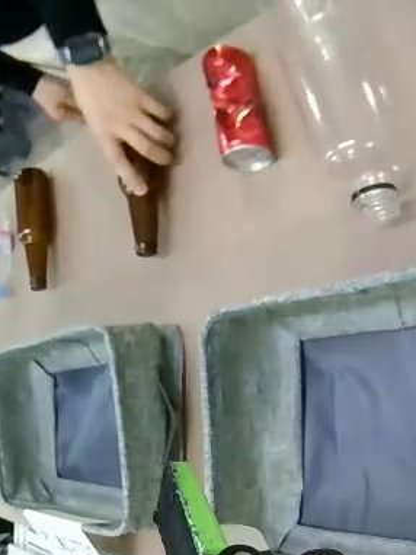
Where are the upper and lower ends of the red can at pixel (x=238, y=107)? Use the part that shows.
(x=223, y=45) and (x=250, y=171)
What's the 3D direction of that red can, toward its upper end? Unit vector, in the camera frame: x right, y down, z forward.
x=-0.07, y=-0.98, z=0.20
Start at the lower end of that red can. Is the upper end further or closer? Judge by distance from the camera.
further
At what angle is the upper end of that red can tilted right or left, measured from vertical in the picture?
12 degrees left
